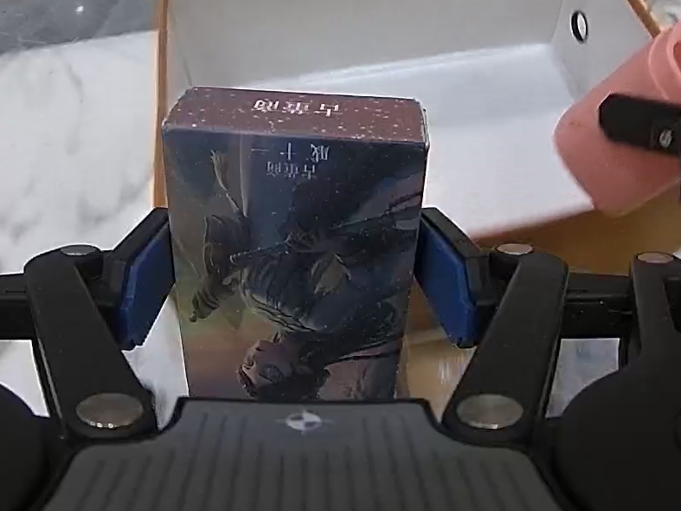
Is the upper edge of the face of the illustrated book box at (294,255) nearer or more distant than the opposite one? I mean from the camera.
nearer
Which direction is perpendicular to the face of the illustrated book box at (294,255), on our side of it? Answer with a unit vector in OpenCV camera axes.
[-0.01, 0.51, -0.86]
